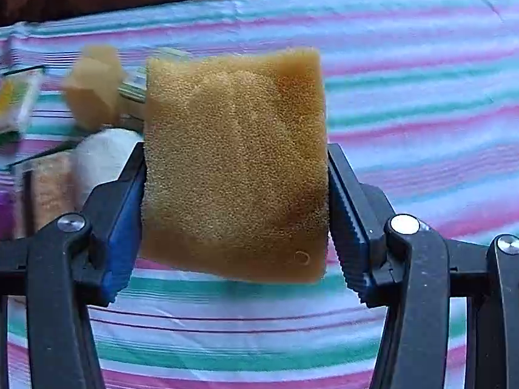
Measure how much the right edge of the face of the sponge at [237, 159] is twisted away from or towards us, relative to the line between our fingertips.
away by 1°

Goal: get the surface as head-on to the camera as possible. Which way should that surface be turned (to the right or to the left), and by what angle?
turn it left by 1°

